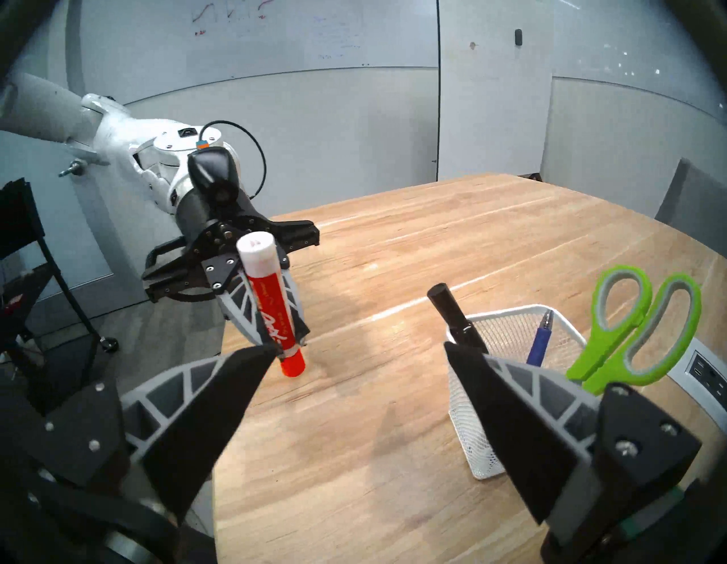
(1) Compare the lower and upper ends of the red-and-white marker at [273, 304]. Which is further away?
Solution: Lower.
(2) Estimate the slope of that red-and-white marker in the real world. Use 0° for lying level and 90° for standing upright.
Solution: 85 deg.
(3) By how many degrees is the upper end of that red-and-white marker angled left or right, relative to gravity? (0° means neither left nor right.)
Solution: 0 deg.
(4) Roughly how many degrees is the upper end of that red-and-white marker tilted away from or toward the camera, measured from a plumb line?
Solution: 5 deg toward.
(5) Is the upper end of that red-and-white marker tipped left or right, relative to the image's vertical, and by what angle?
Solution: 18 deg left.
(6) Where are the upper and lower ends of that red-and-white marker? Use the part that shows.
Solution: [250, 232] and [297, 375]
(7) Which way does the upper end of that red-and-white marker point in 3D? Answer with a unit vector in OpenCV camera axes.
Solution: (-0.03, -0.77, -0.64)
